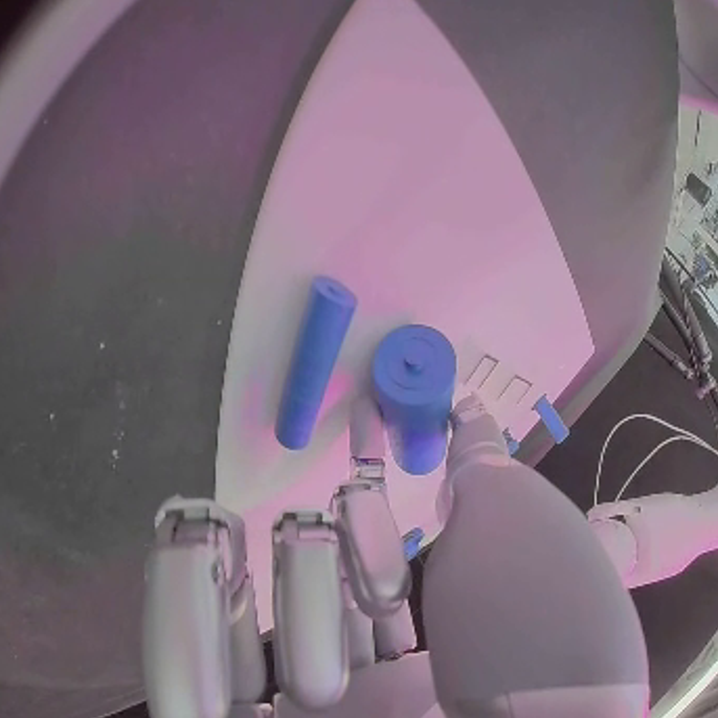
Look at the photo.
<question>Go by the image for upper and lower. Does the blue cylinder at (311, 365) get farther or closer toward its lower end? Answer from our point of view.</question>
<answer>farther</answer>
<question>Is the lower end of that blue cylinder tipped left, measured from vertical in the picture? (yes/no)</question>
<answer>yes</answer>
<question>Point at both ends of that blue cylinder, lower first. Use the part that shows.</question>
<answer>(289, 448) and (338, 283)</answer>
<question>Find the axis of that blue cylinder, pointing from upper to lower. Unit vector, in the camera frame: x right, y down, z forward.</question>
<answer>[-0.40, 0.81, 0.43]</answer>
